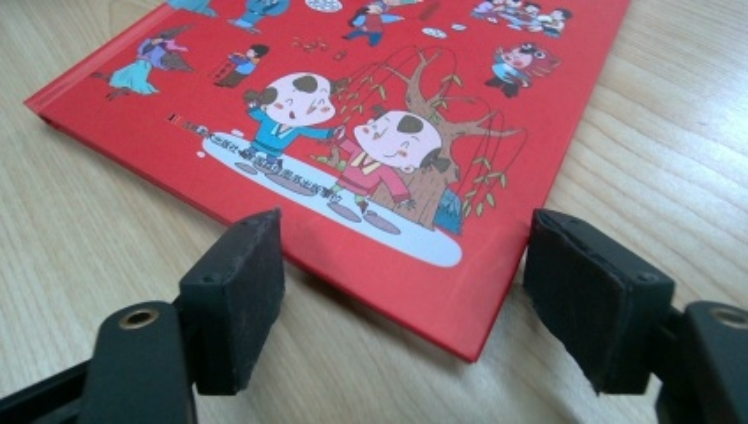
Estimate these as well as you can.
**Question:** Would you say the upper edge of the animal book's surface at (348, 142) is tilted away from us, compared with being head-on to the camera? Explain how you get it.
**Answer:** Normal (right, down, forward): x=-0.05, y=-0.50, z=-0.86
Result: Yes

